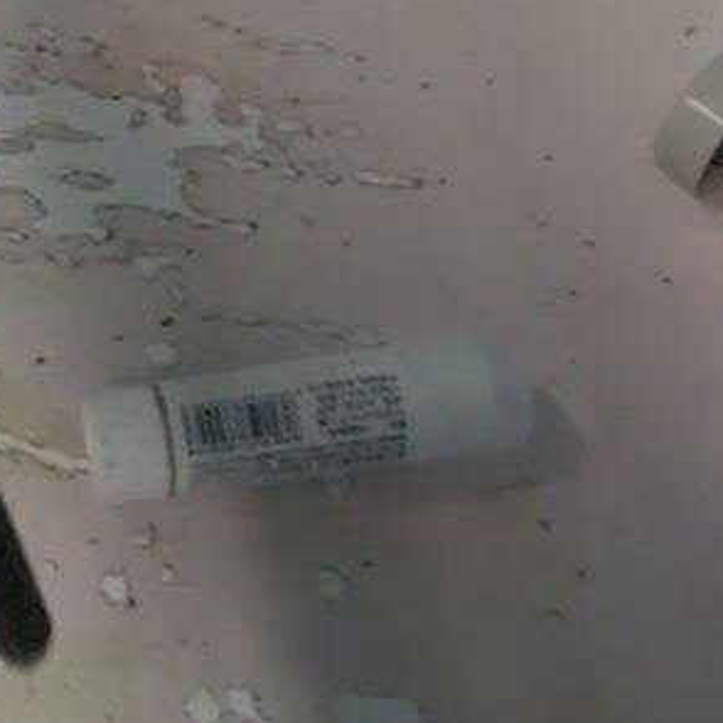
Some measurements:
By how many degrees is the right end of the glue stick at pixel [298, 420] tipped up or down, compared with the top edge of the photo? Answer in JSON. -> {"direction": "up", "degrees": 8}
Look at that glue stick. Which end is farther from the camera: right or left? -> Right
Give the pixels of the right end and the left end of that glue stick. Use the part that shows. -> [525, 387] and [87, 450]
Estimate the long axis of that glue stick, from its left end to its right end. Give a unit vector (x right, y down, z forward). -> x=0.95, y=-0.16, z=0.27
